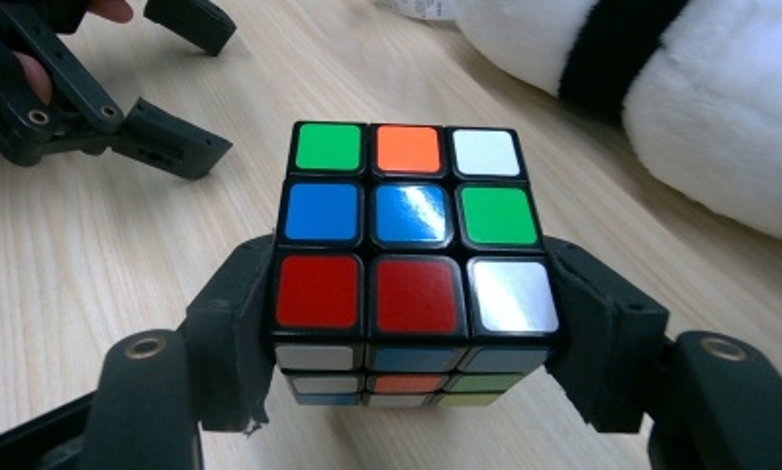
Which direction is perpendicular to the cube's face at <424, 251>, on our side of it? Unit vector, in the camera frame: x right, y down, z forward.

(0.07, -0.52, -0.85)

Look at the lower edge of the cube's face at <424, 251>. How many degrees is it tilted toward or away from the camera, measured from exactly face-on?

29 degrees toward the camera

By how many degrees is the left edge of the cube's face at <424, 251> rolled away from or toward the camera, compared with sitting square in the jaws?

1 degree toward the camera

